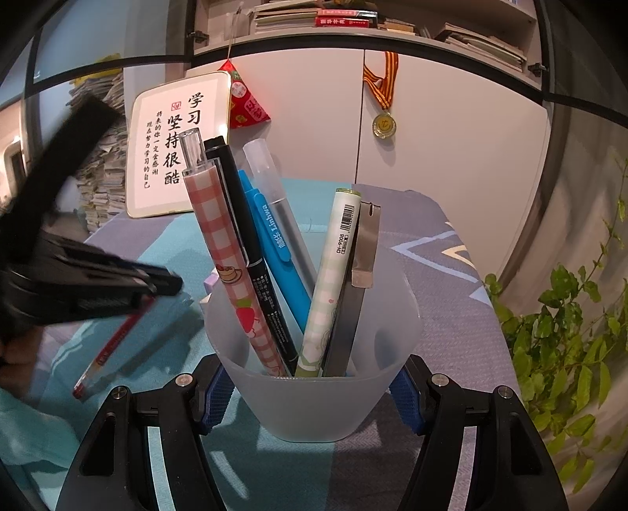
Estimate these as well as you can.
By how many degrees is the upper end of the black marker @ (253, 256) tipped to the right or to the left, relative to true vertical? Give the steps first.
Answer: Ends: upper (219, 136); lower (296, 373)
Axis, lower to upper (right, down, forward): (-0.23, -0.92, -0.31)
Up: (0.03, -0.81, -0.58)
Result: 11° left.
